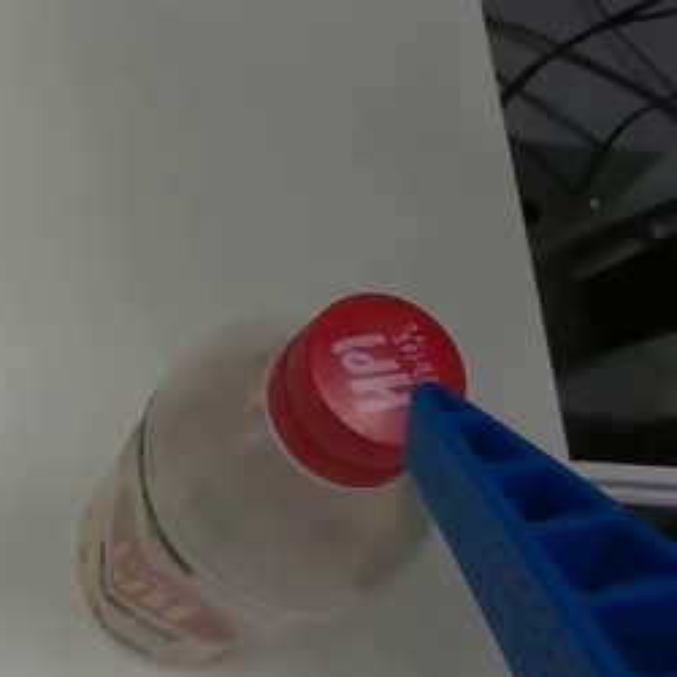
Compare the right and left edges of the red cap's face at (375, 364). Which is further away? Right.
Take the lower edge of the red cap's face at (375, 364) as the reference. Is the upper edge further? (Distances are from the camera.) Yes.
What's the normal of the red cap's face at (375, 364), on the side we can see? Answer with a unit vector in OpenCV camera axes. (0.30, -0.34, -0.89)
